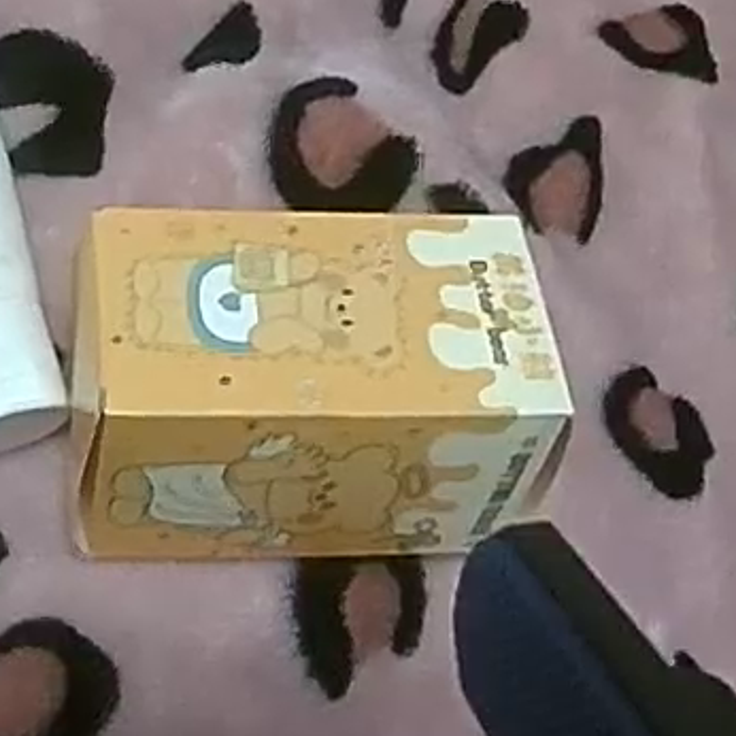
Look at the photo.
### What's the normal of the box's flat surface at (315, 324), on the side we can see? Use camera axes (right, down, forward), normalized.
[0.21, -0.60, -0.77]

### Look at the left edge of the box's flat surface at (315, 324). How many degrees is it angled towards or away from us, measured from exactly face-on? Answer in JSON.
{"direction": "towards", "degrees": 13}

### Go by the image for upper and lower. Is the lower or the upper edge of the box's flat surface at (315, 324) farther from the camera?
upper

